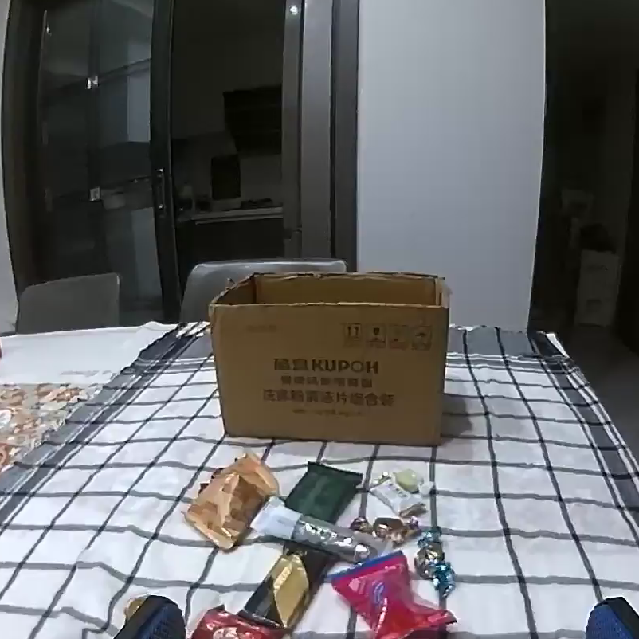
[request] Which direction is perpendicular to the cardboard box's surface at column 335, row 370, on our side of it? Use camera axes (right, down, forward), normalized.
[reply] (-0.20, 0.31, -0.93)
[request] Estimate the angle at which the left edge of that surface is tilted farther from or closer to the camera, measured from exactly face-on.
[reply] farther from the camera by 10 deg
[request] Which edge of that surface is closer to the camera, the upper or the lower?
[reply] the upper edge
